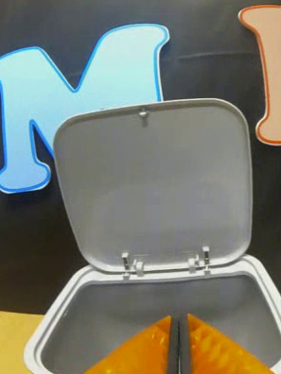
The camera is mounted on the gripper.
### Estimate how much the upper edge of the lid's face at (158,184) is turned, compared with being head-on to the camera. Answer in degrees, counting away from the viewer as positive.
-18

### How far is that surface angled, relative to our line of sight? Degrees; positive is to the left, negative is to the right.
4

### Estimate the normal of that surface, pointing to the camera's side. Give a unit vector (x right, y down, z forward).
x=-0.12, y=0.32, z=-0.94

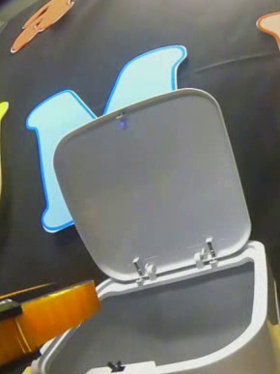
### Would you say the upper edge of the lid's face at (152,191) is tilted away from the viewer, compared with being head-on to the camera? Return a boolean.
false

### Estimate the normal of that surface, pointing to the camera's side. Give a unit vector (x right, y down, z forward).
x=-0.35, y=0.20, z=-0.91

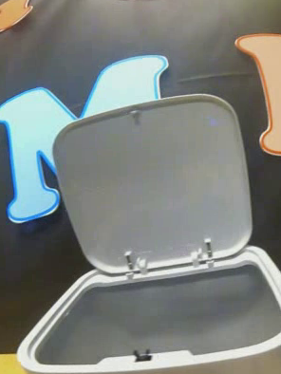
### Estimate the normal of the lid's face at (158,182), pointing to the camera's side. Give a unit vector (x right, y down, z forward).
x=-0.17, y=0.15, z=-0.97

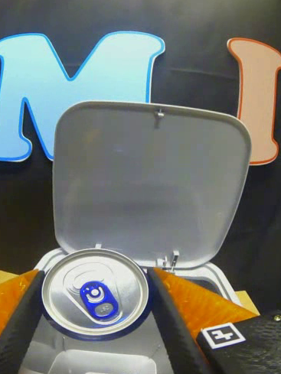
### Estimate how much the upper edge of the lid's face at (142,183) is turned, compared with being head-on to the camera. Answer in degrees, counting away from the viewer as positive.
-21

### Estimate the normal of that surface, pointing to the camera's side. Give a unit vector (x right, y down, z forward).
x=0.01, y=0.37, z=-0.93

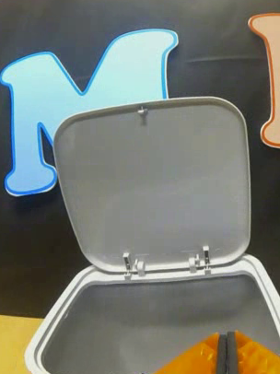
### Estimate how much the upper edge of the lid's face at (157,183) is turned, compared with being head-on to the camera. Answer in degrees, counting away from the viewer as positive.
-17

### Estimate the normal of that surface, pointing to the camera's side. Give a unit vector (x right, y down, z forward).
x=-0.15, y=0.30, z=-0.94

